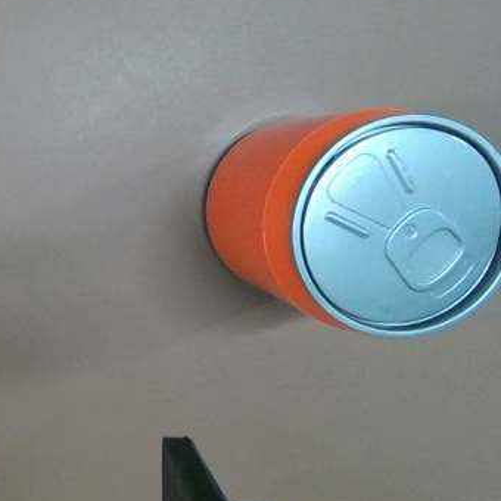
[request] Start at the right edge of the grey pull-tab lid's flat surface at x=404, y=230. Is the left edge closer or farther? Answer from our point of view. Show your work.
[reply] Normal (right, down, forward): [0.33, 0.18, -0.92]
Result: Closer
